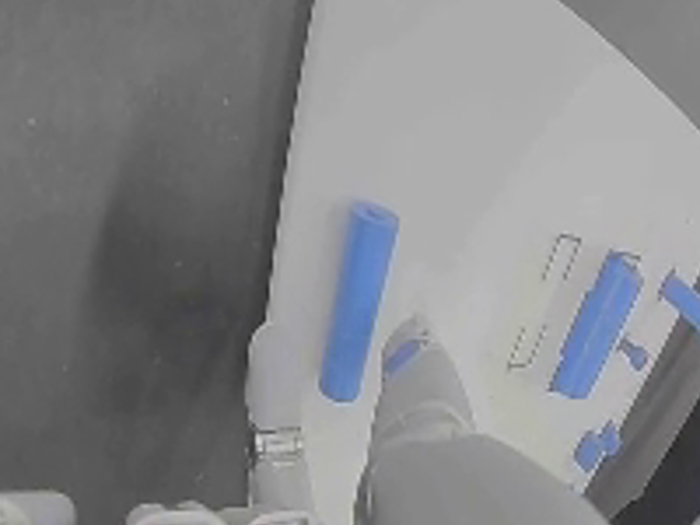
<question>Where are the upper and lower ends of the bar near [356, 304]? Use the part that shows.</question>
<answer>[378, 206] and [334, 402]</answer>
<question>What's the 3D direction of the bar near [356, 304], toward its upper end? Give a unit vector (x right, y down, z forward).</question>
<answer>(0.24, -0.89, -0.39)</answer>
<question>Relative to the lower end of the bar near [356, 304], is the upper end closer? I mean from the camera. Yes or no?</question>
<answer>Yes.</answer>
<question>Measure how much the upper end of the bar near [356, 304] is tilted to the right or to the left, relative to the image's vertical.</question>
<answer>13° right.</answer>
